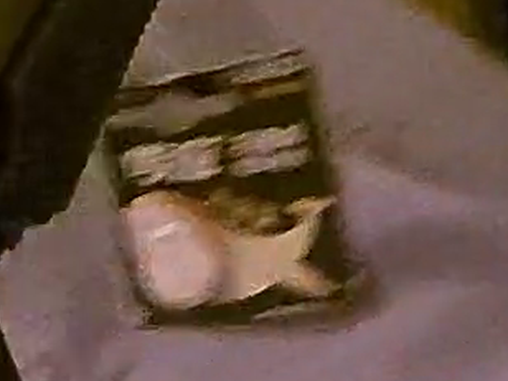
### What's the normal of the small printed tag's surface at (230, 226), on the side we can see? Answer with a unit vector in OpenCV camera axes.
x=-0.31, y=-0.06, z=-0.95

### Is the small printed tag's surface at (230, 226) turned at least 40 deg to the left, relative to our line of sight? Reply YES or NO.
NO

